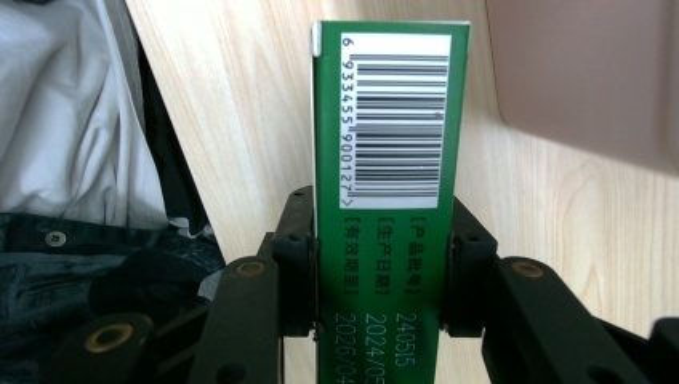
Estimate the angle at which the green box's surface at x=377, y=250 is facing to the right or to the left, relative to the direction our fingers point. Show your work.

Normal (right, down, forward): [0.03, 0.27, -0.96]
Fingers: [-0.01, -0.31, 0.95]
Result: to the right by 1 deg

